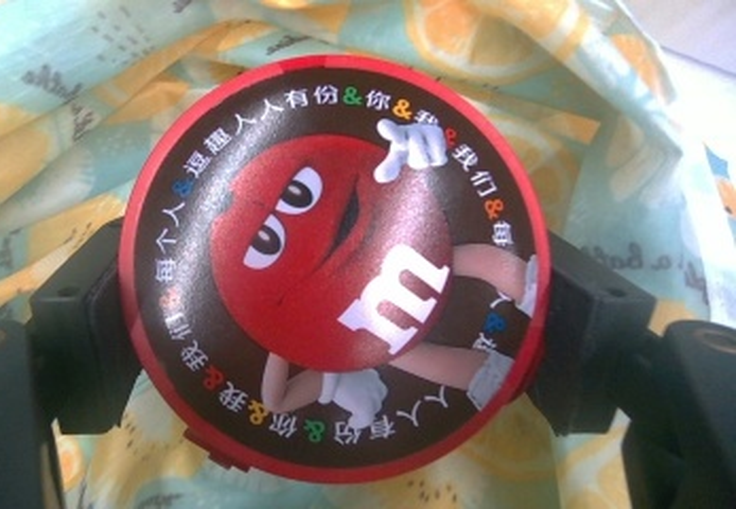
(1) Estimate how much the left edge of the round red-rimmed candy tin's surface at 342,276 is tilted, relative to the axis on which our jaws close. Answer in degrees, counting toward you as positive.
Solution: -2
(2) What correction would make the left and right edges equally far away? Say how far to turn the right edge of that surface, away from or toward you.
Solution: Turn it 5° toward me.
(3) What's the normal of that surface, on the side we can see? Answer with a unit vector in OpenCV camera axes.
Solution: [0.14, -0.02, -0.99]
